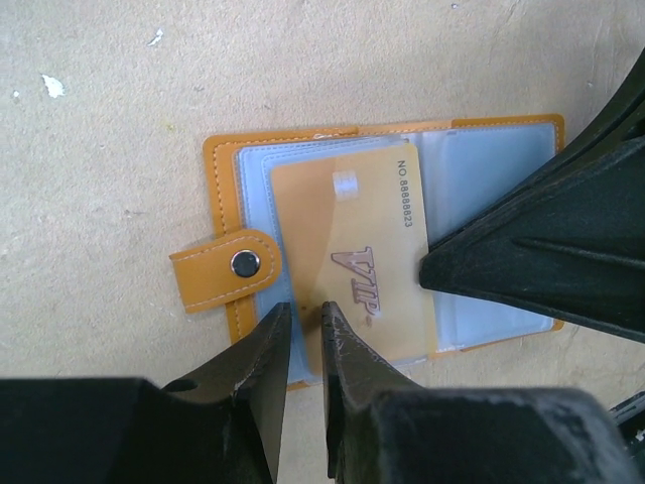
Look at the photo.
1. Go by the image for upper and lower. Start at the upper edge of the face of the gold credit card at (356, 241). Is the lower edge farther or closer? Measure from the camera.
farther
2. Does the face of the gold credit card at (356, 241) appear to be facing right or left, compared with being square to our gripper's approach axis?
right
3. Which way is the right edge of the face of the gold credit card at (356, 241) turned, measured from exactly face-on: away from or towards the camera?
away from the camera
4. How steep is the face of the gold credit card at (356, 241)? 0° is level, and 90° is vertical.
3 degrees
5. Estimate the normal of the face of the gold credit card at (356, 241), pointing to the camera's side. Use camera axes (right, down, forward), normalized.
[0.22, 0.16, -0.96]
